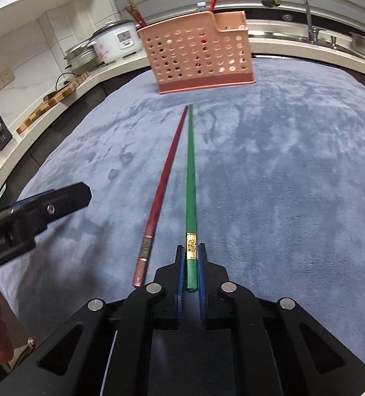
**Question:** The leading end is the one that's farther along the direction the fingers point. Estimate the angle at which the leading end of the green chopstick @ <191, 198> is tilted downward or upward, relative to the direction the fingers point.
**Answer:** Upward by 39 degrees.

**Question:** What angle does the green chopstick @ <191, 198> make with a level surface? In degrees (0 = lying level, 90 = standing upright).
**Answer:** 1 degree.

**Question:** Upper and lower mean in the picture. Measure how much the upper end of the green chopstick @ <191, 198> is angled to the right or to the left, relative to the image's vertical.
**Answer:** 0 degrees.

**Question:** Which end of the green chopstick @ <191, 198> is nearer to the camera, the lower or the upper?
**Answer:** The lower end.

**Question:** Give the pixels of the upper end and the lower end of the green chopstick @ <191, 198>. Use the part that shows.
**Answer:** <190, 104> and <191, 292>

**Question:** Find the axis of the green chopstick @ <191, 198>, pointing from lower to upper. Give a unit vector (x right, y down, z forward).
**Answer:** [0.02, -0.78, 0.62]

